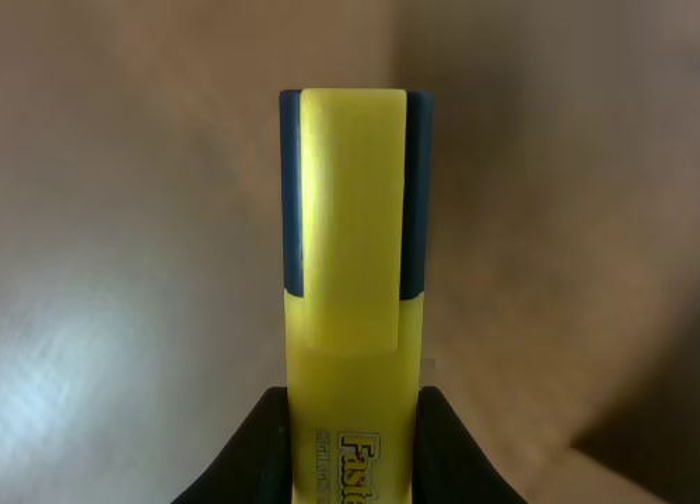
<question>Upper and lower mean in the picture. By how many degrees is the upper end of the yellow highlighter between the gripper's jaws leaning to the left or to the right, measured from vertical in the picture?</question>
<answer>to the left by 2°</answer>
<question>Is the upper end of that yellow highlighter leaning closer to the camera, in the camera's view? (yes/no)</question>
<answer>yes</answer>
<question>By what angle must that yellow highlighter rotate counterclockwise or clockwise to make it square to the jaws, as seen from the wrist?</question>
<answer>turn it clockwise by 3°</answer>
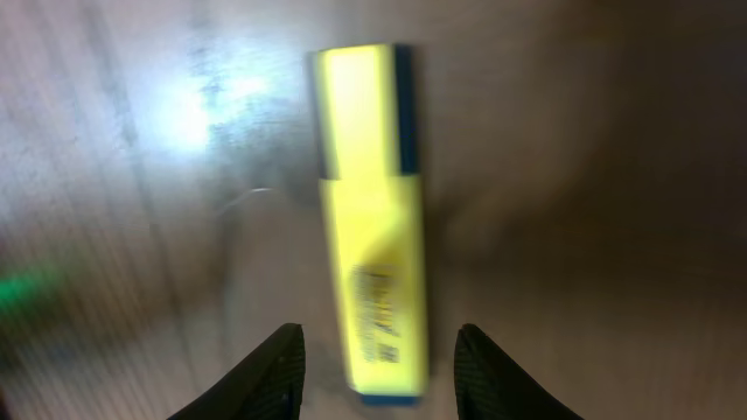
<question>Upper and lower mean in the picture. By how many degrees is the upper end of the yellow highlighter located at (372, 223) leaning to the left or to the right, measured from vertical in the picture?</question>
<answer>to the left by 5°</answer>
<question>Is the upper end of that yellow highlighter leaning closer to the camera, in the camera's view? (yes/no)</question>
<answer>yes</answer>
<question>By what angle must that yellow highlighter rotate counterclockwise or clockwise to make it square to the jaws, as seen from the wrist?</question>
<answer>turn it clockwise by 5°</answer>
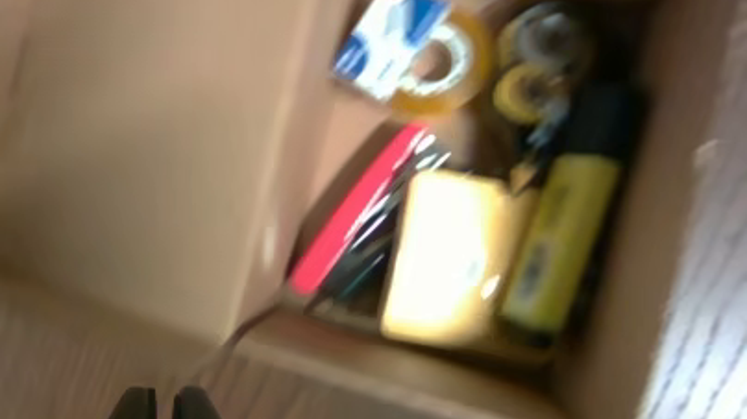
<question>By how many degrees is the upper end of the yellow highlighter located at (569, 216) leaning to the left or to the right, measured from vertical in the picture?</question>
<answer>to the right by 20°</answer>
